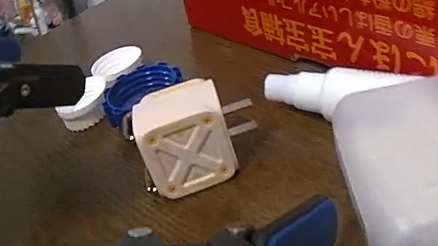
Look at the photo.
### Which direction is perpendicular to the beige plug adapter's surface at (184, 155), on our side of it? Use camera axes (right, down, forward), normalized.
x=0.16, y=0.49, z=-0.86

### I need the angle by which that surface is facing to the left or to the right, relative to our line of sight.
Right by 7°.

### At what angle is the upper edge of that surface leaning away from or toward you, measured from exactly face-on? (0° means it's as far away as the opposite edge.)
Toward by 33°.

